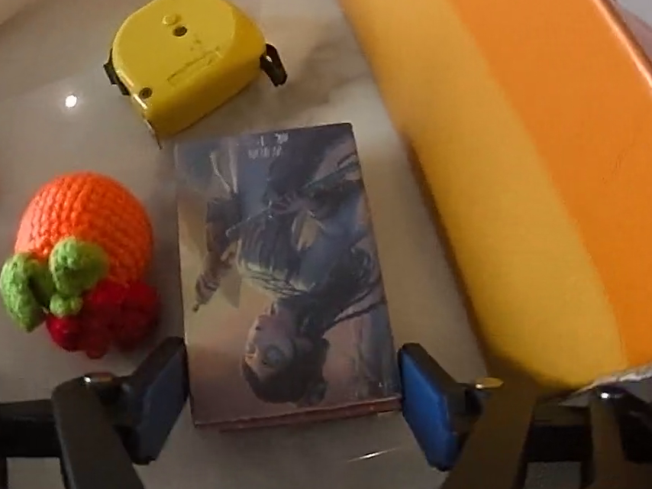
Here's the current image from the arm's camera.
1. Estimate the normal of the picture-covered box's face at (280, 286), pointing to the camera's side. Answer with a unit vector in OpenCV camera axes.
(-0.01, -0.35, -0.94)
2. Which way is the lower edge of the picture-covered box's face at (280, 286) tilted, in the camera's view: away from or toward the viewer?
toward the viewer
